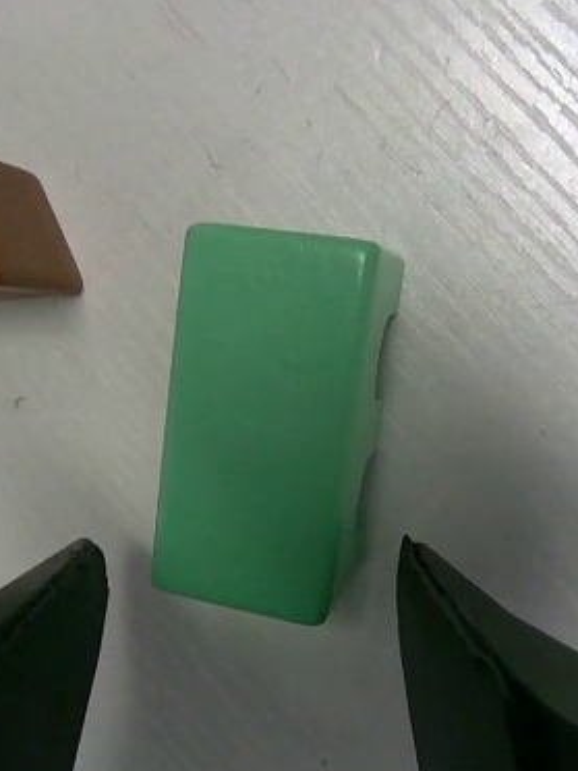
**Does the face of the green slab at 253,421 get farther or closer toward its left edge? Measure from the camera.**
Farther

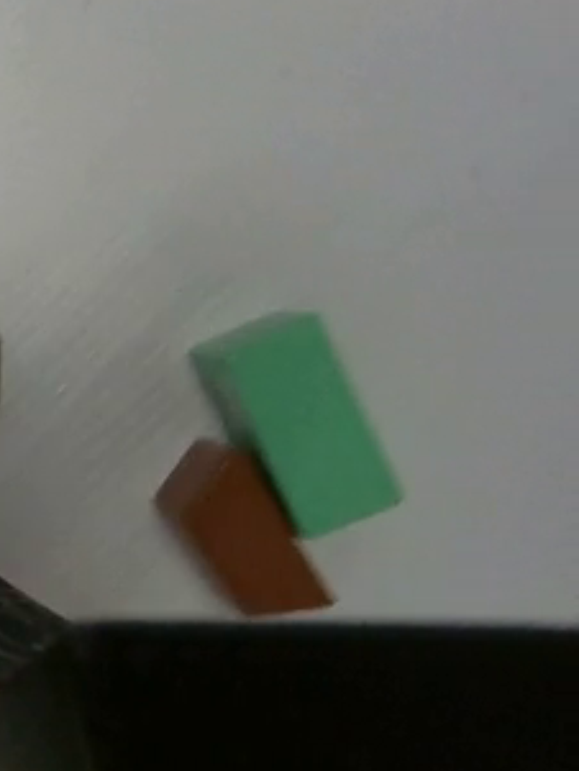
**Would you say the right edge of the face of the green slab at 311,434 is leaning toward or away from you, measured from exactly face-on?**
Away

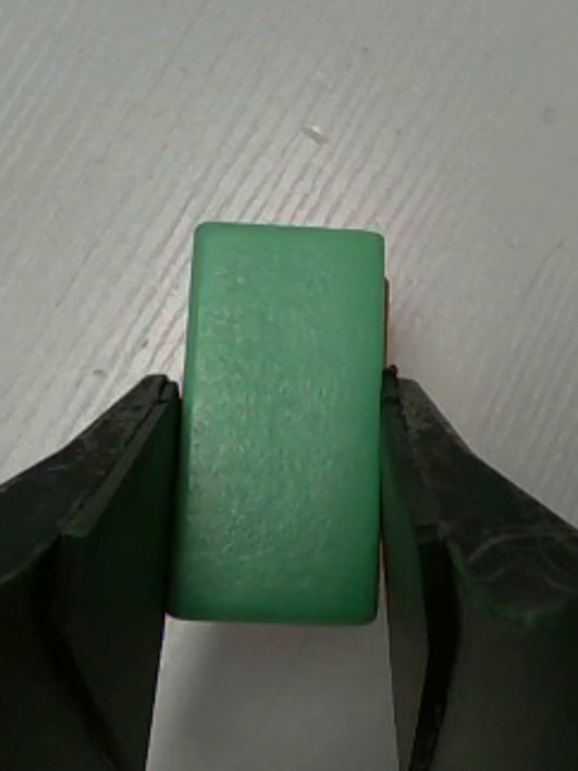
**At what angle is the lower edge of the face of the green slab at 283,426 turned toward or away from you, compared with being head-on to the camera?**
6 degrees toward

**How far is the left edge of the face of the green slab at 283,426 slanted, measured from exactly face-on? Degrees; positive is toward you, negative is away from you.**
0

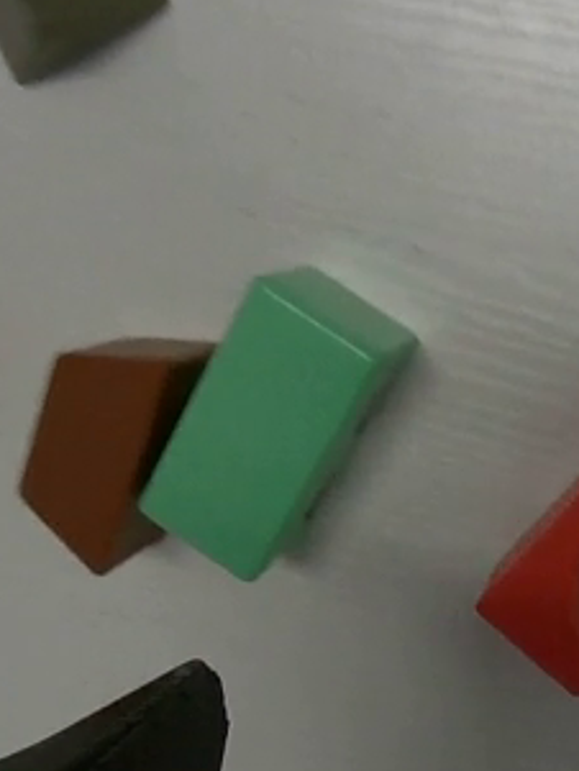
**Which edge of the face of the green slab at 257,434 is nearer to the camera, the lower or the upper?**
Upper

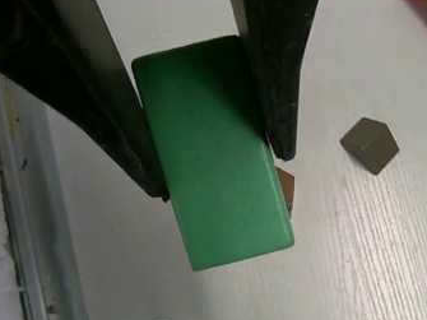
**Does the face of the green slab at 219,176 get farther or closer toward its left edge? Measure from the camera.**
Farther

